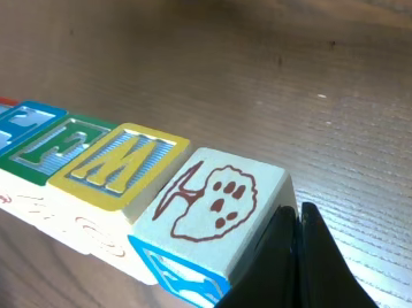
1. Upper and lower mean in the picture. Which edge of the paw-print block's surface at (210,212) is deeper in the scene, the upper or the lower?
Upper
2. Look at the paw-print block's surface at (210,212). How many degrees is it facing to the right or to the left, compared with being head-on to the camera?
Left by 20 degrees
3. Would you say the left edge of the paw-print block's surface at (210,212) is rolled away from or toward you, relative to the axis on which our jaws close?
Away
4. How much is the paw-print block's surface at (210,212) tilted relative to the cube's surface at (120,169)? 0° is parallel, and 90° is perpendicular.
6 degrees
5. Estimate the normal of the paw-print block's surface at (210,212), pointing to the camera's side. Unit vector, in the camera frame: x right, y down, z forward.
x=-0.29, y=-0.65, z=-0.70
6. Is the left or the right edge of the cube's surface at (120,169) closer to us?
Right
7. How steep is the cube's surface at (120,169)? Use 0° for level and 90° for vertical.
50 degrees
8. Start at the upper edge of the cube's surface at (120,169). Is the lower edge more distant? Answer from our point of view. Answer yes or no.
No
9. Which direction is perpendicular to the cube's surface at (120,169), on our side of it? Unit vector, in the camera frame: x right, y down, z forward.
x=-0.28, y=-0.73, z=-0.63
